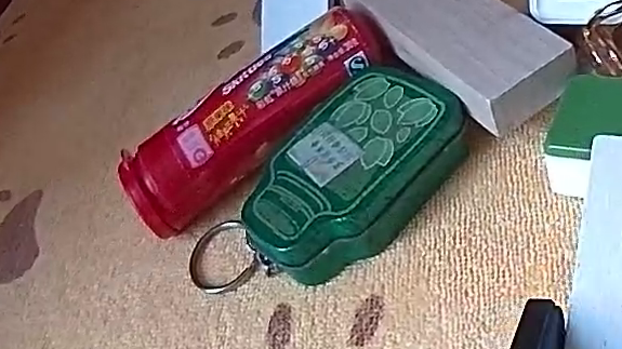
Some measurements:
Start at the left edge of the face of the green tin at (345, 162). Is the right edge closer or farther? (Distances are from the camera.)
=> closer
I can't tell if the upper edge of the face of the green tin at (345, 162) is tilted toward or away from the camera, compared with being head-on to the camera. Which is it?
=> away
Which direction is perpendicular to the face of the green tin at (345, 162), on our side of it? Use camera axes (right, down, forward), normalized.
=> [-0.38, -0.64, -0.67]
